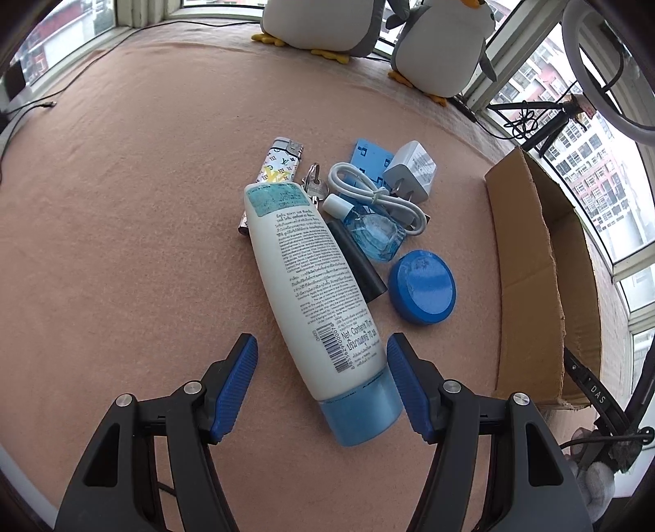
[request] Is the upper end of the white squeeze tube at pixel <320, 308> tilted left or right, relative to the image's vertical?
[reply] left
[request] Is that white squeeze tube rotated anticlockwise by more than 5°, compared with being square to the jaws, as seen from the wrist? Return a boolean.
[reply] true
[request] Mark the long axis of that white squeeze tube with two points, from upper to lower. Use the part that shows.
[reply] <266, 177> and <376, 436>
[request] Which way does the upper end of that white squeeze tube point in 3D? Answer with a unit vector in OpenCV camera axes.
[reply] (-0.39, -0.90, 0.20)
